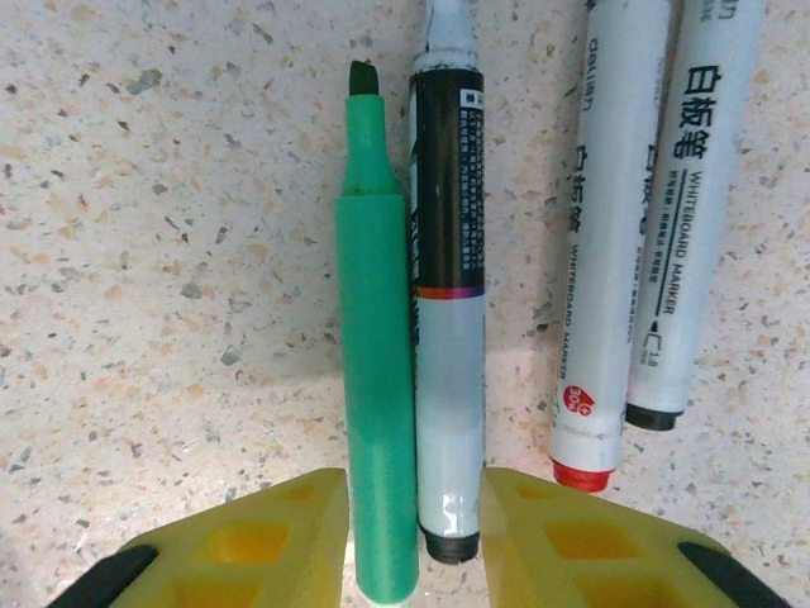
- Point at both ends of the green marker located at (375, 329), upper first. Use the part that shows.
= (360, 61) and (392, 607)
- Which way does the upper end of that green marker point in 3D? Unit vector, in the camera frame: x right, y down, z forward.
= x=-0.05, y=-0.99, z=-0.15
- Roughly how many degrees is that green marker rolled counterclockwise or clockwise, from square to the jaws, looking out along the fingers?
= 2 deg counterclockwise
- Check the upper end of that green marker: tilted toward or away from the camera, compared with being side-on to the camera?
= Toward the camera
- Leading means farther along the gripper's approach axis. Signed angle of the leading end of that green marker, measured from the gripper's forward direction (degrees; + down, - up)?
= -73
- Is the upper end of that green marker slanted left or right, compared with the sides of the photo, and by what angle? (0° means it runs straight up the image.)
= 3 deg left
